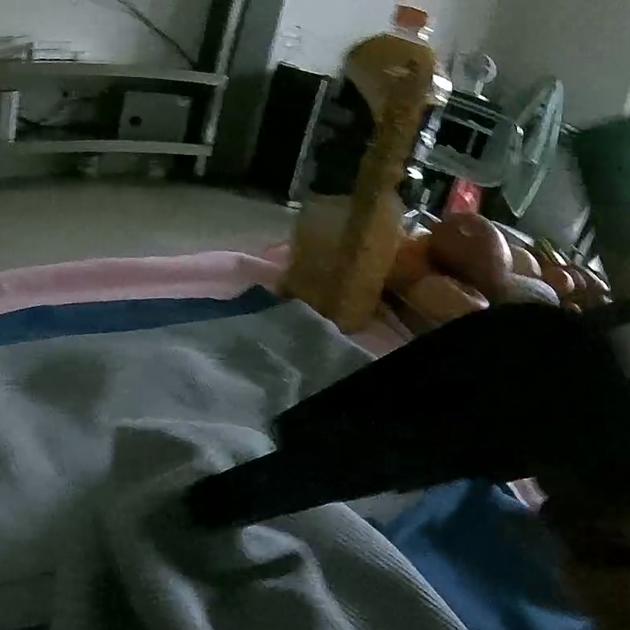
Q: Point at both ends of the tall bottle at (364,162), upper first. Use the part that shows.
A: (405,5) and (320,325)
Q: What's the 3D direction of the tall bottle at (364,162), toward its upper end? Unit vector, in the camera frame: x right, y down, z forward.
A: [0.23, -0.90, -0.37]
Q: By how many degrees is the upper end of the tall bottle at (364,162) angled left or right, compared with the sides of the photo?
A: right by 15°
